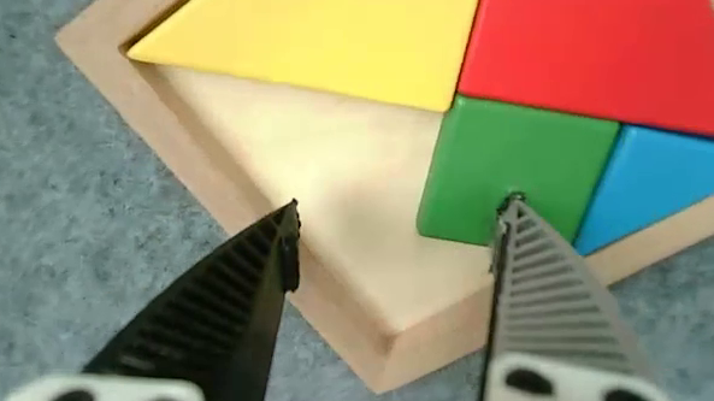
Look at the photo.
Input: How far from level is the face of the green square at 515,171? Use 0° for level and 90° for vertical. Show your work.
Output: Normal (right, down, forward): [0.00, 0.51, -0.86]
Up: [0.00, 0.49, -0.87]
Result: 1 deg
